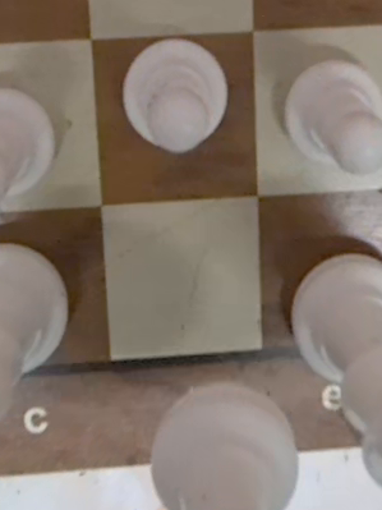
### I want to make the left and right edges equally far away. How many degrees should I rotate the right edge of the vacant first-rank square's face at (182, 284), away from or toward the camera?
Turn it toward the camera by 2°

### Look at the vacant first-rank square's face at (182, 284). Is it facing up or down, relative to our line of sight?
Down

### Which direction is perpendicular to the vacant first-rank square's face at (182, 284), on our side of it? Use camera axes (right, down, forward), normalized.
[0.04, 0.33, -0.94]

